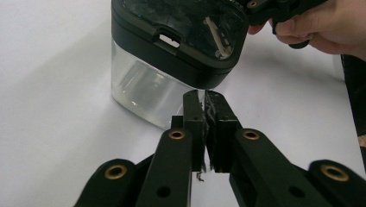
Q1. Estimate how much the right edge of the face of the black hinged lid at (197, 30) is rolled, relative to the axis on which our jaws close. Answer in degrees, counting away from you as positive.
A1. 17

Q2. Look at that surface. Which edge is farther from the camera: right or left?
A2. The right edge

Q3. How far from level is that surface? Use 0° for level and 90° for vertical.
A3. 3 degrees

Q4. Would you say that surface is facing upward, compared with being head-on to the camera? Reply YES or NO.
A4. YES

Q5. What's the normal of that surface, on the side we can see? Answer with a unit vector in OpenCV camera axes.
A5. [0.30, -0.48, -0.83]

